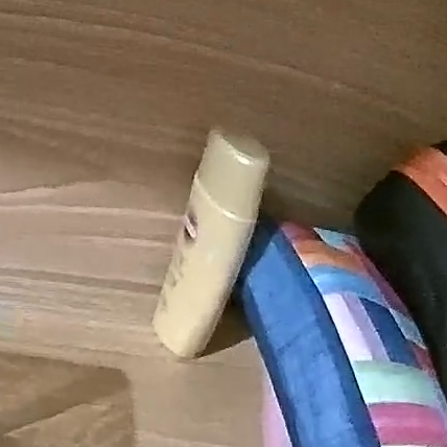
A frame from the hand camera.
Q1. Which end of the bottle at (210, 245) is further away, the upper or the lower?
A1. the lower end

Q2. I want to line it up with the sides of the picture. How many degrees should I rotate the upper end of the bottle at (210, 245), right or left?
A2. turn it 18° left

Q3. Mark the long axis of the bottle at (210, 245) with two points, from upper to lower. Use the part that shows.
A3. (243, 135) and (170, 352)

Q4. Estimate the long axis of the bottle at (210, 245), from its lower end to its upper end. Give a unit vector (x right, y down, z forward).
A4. x=0.31, y=-0.84, z=-0.44

